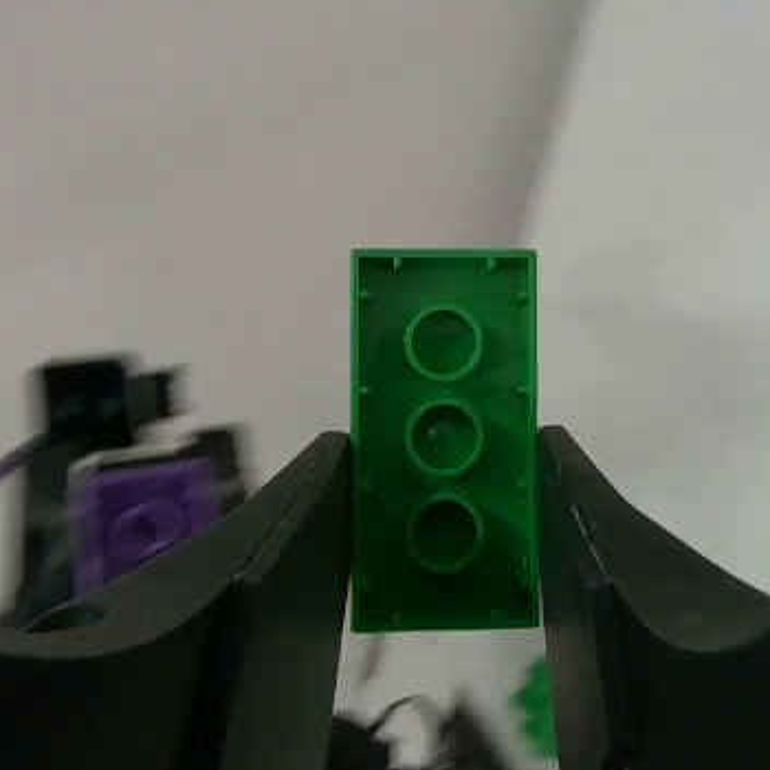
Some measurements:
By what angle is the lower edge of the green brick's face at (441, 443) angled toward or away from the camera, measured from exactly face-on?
0°
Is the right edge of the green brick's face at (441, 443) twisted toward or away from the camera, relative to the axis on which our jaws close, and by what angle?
2° away
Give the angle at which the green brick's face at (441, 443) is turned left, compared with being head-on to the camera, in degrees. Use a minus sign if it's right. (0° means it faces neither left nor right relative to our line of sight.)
1
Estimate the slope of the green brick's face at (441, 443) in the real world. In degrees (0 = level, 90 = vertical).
69°
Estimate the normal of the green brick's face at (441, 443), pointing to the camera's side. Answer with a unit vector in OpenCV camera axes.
x=-0.08, y=-0.07, z=-0.99
